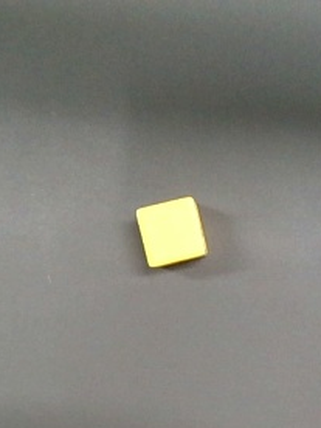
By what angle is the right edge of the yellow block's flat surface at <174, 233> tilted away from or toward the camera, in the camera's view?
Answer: Toward the camera by 3 degrees.
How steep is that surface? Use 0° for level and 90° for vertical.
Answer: 3 degrees.
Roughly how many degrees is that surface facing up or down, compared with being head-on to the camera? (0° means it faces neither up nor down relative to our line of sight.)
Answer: Up by 4 degrees.
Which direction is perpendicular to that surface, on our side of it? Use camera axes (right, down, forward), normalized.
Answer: x=-0.07, y=-0.11, z=-0.99
